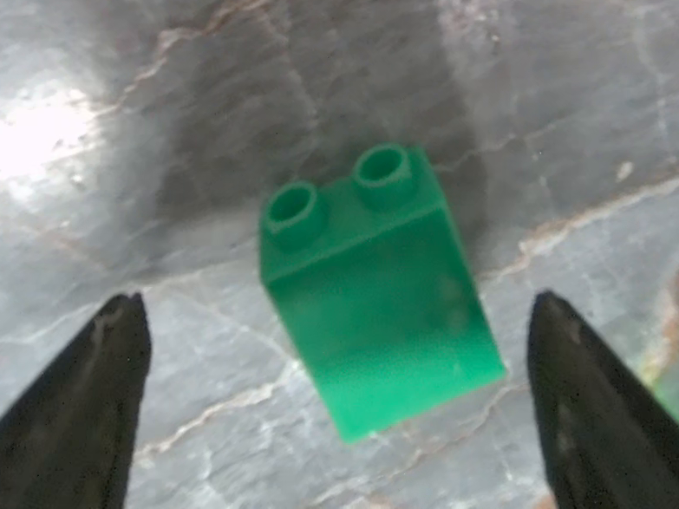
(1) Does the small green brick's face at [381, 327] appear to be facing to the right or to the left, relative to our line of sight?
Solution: To the right.
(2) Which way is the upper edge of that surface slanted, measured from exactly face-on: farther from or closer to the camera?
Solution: Closer to the camera.
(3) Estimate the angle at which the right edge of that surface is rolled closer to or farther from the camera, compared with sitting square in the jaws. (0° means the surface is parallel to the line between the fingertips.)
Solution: 6 degrees farther from the camera.
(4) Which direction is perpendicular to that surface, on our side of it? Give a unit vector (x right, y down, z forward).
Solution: (0.09, 0.65, -0.76)
